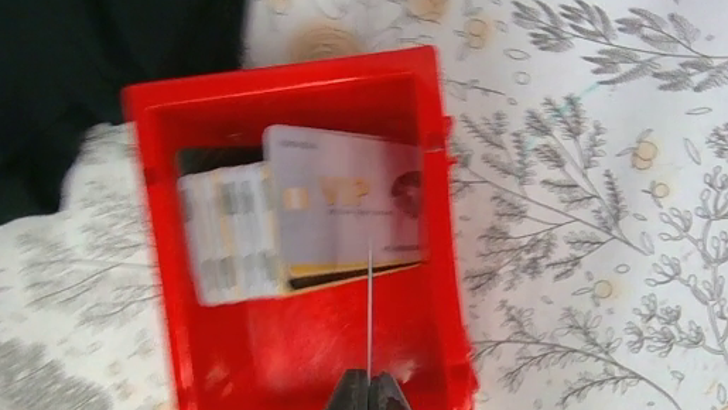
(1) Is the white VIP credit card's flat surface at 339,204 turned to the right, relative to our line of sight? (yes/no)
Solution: Yes
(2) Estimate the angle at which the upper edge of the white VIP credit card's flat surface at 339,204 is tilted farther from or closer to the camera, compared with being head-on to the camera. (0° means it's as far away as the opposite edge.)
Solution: Farther by 3°
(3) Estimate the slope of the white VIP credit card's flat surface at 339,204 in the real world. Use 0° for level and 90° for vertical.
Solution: 47°
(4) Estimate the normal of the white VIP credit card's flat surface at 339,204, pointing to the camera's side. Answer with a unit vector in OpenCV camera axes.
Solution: [0.66, -0.03, -0.75]
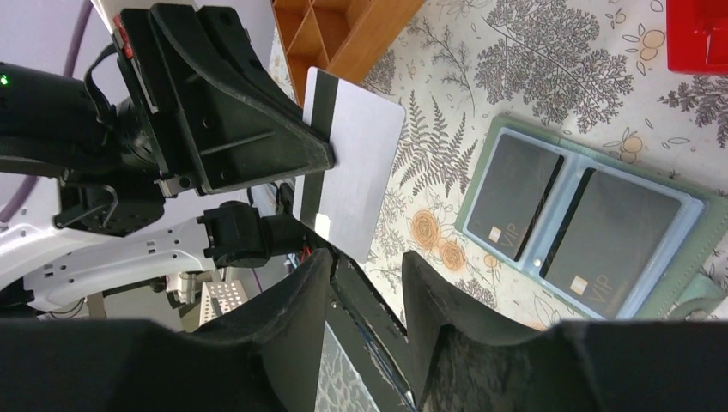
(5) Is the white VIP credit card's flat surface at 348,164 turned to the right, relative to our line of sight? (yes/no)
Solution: No
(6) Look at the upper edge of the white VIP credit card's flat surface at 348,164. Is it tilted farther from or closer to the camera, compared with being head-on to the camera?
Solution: Closer
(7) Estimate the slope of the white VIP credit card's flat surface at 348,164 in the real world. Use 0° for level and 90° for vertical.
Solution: 20°
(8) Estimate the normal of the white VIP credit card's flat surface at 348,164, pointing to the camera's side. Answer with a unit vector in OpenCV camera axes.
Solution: [-0.61, 0.32, -0.72]
